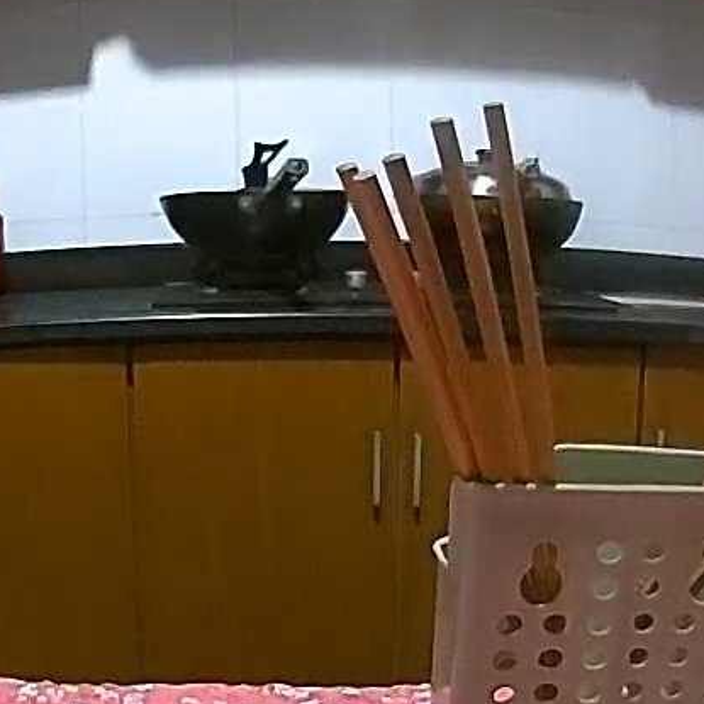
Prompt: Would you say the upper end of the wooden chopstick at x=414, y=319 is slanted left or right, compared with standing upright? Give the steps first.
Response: Ends: upper x=352, y=164; lower x=472, y=477
Axis, lower to upper (right, down, forward): [-0.35, -0.85, -0.39]
Up: [0.02, -1.00, -0.09]
Result: left

